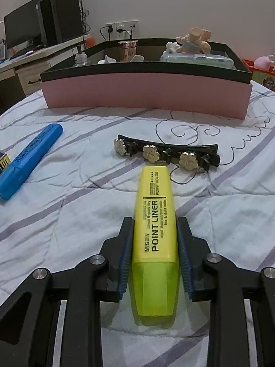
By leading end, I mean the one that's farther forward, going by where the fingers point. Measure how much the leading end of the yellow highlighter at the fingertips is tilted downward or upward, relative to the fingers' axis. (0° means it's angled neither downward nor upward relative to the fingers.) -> 31° up
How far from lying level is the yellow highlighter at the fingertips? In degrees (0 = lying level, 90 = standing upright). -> 3°
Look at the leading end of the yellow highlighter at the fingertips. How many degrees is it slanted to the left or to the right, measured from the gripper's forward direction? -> 1° left
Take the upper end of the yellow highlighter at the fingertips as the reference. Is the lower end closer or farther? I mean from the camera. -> closer
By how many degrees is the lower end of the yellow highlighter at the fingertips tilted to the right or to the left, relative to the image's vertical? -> 1° right
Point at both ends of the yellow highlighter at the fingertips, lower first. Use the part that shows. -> (x=156, y=316) and (x=154, y=165)
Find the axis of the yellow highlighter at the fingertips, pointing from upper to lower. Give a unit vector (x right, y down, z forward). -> [-0.05, 0.74, -0.67]
